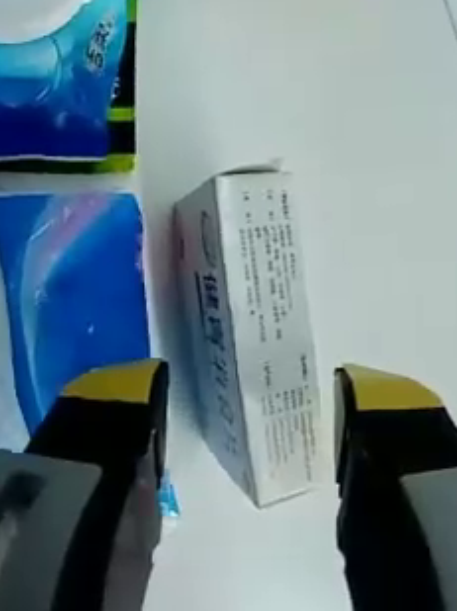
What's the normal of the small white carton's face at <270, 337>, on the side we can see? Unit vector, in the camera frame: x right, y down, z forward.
x=0.33, y=0.12, z=-0.94
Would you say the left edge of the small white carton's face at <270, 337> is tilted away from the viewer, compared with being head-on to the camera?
No.
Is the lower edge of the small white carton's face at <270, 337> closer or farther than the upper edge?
Farther.
